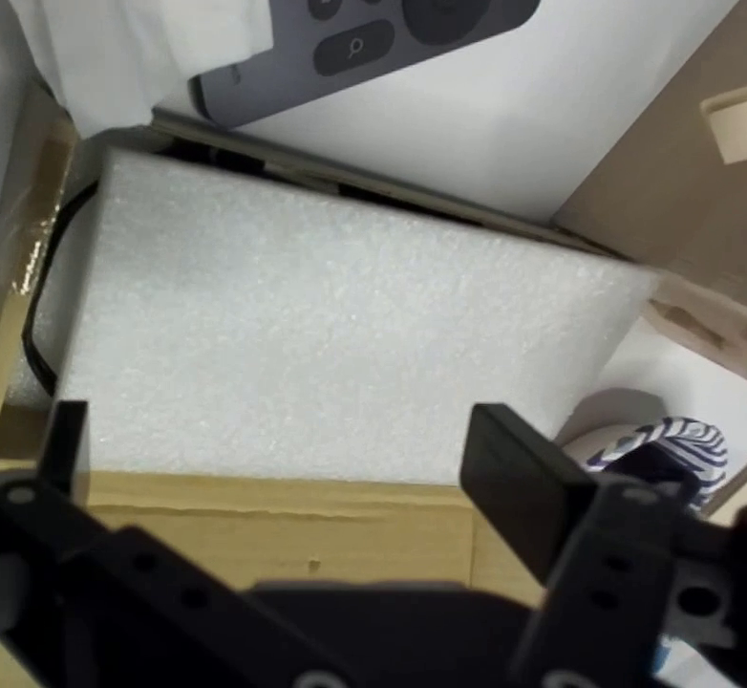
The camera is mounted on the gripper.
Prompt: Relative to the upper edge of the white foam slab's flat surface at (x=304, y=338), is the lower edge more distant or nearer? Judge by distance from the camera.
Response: More distant.

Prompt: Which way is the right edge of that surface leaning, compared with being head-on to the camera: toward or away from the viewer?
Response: Away.

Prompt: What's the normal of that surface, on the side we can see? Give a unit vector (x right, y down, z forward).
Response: [0.50, 0.45, -0.74]

